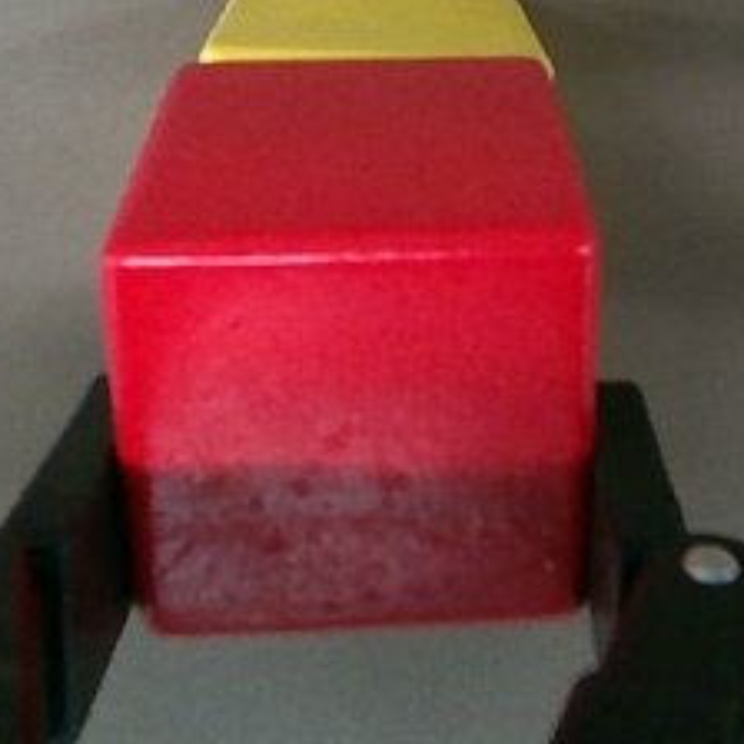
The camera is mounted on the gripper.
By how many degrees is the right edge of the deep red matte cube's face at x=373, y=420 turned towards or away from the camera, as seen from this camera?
0 degrees.

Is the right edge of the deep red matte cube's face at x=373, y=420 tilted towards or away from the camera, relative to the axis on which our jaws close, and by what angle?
3 degrees away from the camera.

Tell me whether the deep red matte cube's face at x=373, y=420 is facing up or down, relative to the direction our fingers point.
Down.

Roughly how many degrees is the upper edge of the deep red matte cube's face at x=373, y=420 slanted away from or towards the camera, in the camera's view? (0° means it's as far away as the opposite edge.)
33 degrees towards the camera.

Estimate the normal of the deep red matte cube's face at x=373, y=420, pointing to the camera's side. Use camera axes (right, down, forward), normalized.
[0.00, 0.51, -0.86]

